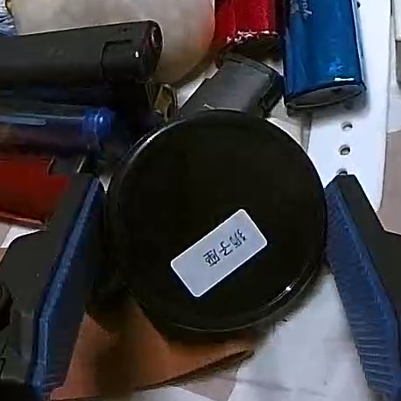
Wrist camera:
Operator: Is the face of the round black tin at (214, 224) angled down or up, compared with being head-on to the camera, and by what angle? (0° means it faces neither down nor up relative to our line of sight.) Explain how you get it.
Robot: Normal (right, down, forward): [0.03, 0.00, -1.00]
Result: 3° down
